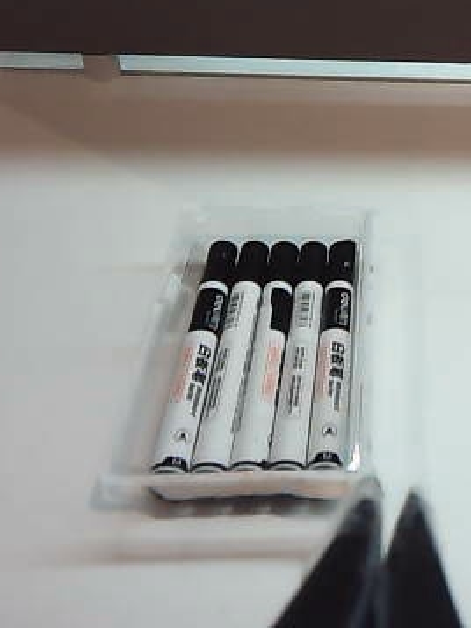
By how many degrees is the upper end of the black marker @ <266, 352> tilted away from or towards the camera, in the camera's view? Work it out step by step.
Ends: upper <286, 241>; lower <245, 471>
Axis, lower to upper (right, down, forward): [0.15, -0.73, 0.66]
Result: 40° away from the camera
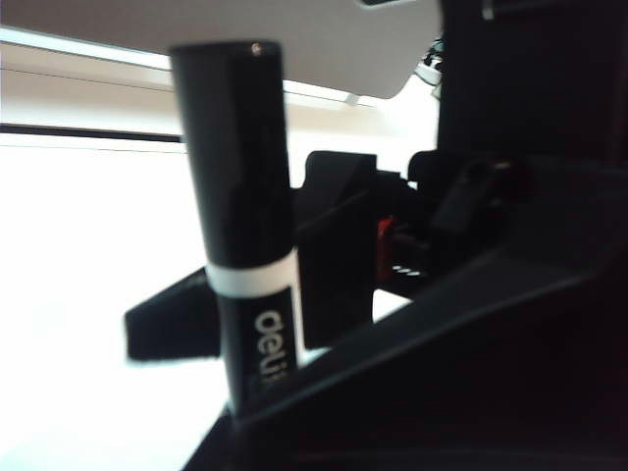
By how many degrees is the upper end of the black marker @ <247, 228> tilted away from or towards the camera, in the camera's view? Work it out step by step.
Ends: upper <224, 42>; lower <269, 407>
Axis, lower to upper (right, down, forward): [-0.04, -0.88, -0.47]
Result: 31° towards the camera
